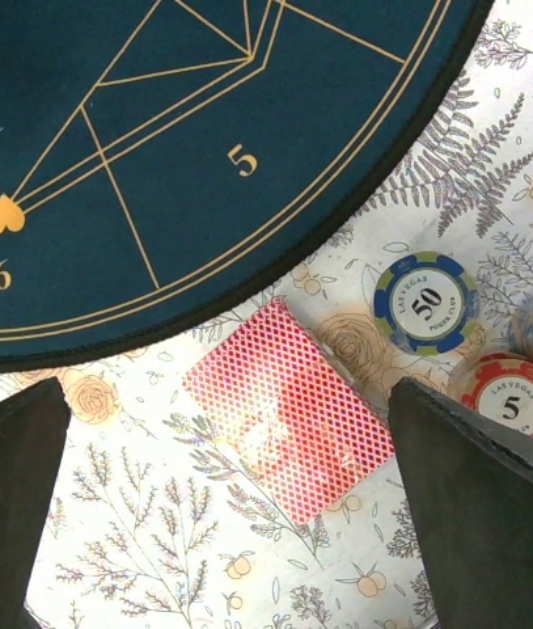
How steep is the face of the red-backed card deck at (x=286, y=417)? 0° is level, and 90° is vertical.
3 deg
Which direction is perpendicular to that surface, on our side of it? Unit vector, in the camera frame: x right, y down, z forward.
(-0.15, 0.01, -0.99)
